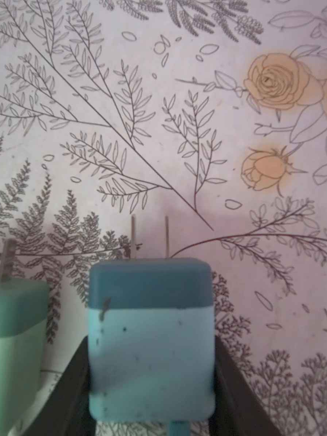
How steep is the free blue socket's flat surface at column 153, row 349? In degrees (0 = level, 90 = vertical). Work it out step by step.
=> Normal (right, down, forward): [0.04, -0.08, -1.00]
Up: [-0.03, -0.12, -0.99]
Result: 5 degrees
